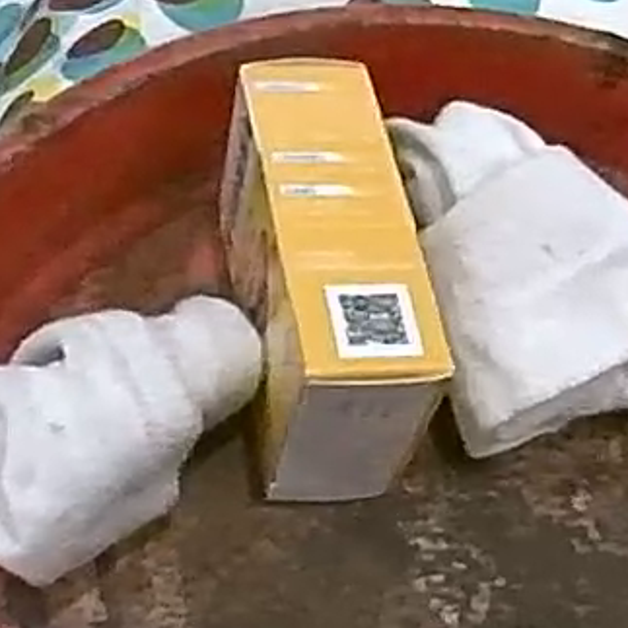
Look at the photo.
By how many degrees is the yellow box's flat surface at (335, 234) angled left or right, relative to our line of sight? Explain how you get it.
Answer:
Normal (right, down, forward): [0.16, -0.57, -0.80]
Result: right by 13°
